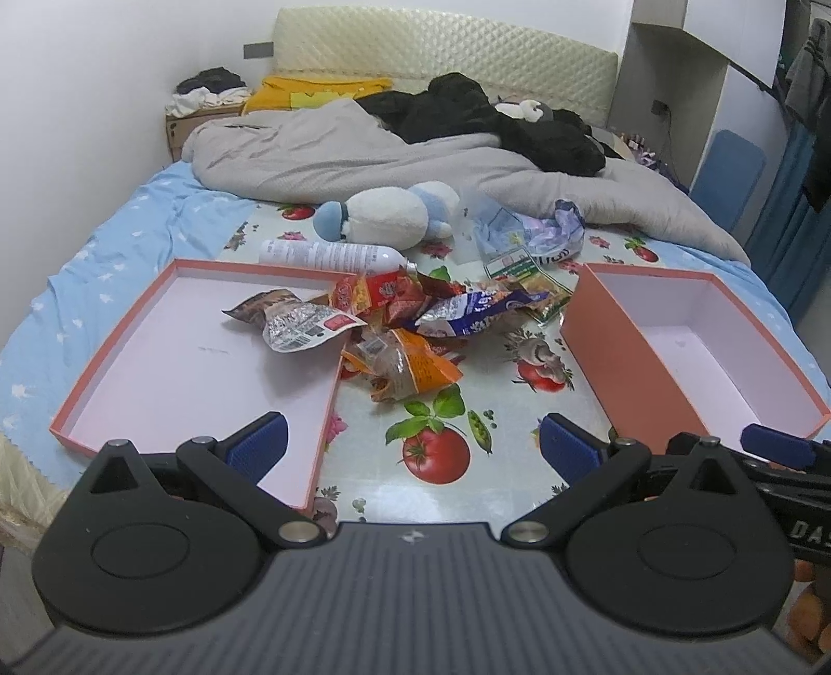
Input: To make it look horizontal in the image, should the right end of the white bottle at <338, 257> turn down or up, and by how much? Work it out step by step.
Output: Ends: right <416, 264>; left <259, 251>
Result: turn it 5 deg up
